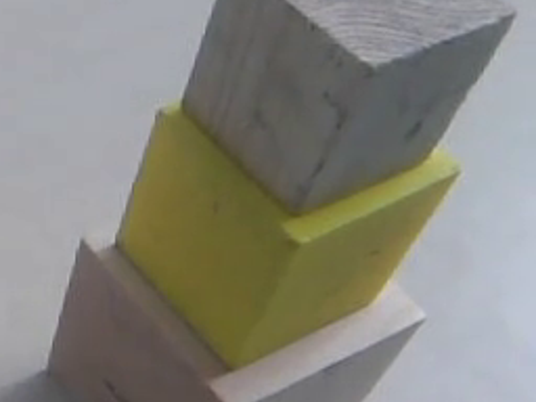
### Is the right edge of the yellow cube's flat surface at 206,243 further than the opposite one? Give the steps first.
Normal (right, down, forward): [-0.70, 0.31, -0.65]
Result: no

